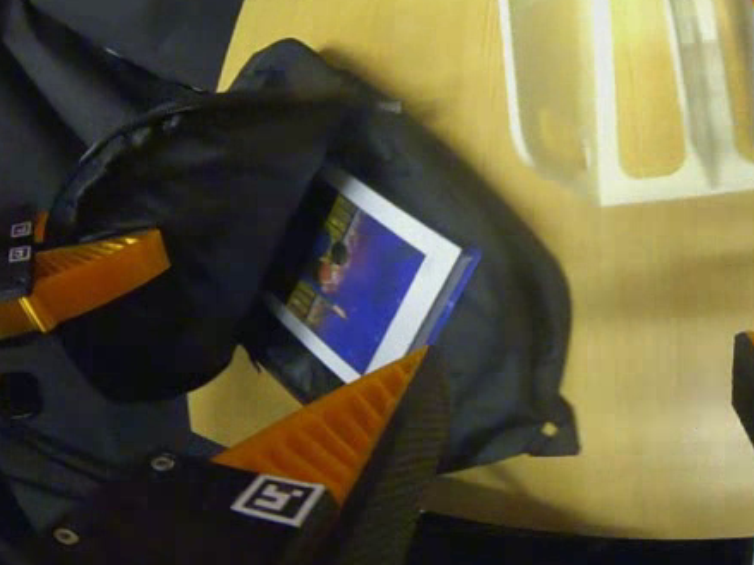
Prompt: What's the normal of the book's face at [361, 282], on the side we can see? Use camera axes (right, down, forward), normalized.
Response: x=-0.65, y=0.00, z=-0.76

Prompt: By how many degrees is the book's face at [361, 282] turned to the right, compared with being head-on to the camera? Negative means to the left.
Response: -42

